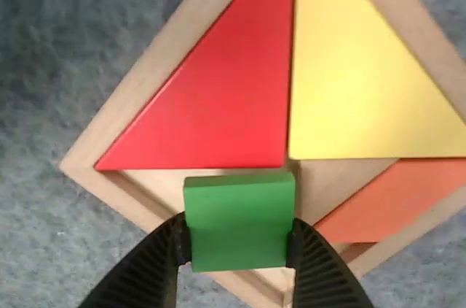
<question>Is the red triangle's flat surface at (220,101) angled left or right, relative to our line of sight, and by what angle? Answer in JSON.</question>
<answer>{"direction": "left", "degrees": 2}</answer>
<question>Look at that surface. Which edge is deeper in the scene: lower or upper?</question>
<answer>The lower edge</answer>
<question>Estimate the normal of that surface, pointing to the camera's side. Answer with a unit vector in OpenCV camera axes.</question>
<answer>x=0.00, y=0.39, z=-0.92</answer>
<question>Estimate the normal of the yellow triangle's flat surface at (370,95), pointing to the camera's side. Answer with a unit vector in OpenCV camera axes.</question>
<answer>x=0.00, y=0.39, z=-0.92</answer>
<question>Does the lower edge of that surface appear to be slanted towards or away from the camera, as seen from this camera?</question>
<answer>Away</answer>
